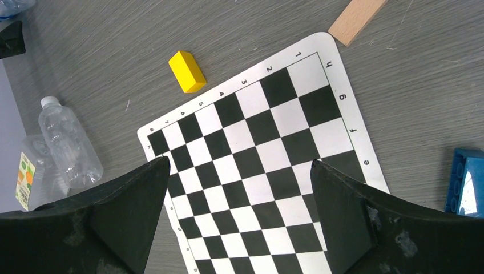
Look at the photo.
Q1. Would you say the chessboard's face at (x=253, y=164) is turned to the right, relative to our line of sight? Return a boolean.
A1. False

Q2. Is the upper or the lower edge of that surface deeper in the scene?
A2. The lower edge.

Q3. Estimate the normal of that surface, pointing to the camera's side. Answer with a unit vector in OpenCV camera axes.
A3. (-0.48, 0.17, -0.86)

